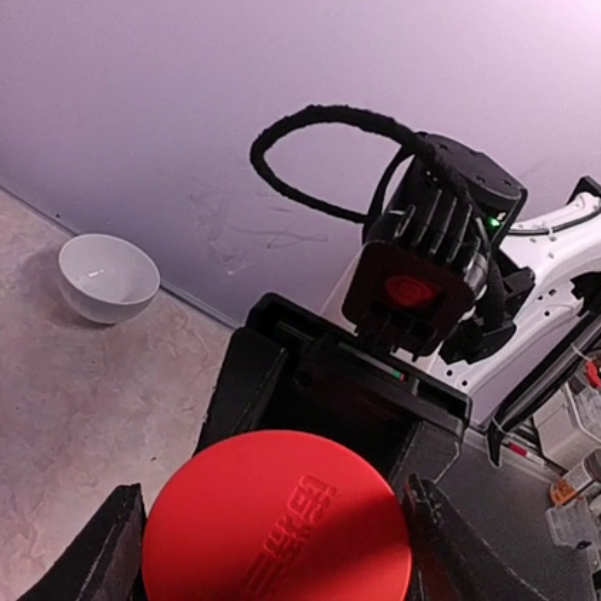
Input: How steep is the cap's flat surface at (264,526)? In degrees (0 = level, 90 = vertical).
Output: 33 degrees
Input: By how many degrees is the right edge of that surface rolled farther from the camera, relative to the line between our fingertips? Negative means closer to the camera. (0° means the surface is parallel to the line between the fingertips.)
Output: 5
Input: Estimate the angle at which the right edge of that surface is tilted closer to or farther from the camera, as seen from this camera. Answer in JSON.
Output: {"direction": "farther", "degrees": 4}
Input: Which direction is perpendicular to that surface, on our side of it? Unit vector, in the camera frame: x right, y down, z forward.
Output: (0.12, -0.45, -0.89)
